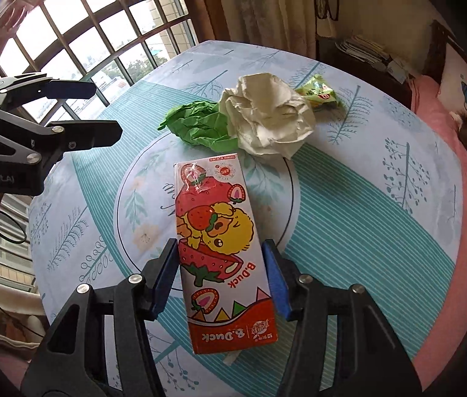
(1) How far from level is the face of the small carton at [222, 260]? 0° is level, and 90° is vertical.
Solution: 8 degrees.
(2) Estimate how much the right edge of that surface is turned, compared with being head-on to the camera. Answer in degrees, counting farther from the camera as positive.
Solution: -4
